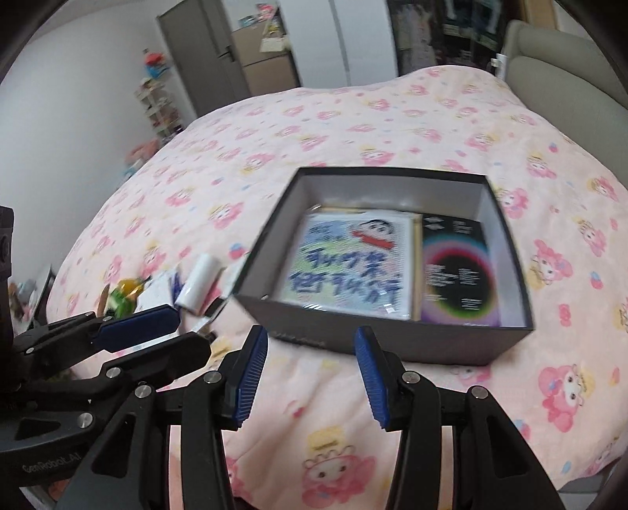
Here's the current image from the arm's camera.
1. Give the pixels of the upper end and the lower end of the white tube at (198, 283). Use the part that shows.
(213, 256) and (184, 311)
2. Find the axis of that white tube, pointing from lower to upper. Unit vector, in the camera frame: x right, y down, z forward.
x=0.26, y=-0.78, z=0.57
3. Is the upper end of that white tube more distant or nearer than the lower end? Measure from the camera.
More distant.
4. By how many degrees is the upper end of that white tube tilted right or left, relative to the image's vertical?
28 deg right.
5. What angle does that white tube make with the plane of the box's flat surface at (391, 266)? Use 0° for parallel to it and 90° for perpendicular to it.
0 deg.
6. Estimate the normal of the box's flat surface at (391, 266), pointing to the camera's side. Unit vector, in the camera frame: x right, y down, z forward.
x=-0.21, y=-0.62, z=-0.76
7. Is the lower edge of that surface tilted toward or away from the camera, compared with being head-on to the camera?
Toward the camera.
